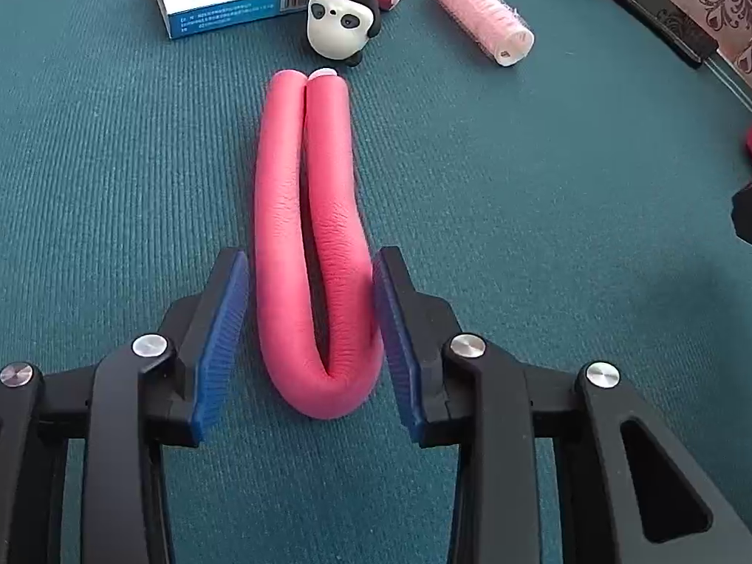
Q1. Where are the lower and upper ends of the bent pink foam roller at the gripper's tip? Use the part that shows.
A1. [327, 418] and [297, 69]

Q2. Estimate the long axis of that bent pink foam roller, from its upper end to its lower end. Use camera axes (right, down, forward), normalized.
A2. x=0.14, y=0.93, z=-0.34

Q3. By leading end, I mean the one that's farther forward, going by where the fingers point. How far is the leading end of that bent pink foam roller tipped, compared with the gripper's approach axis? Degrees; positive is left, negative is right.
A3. 5

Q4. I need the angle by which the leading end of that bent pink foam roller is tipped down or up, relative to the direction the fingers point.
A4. 36 deg up.

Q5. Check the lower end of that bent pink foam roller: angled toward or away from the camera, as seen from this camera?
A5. Toward.

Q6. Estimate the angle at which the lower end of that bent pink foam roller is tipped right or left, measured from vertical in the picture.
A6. 5 deg right.

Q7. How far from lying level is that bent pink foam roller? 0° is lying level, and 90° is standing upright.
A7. 1 deg.

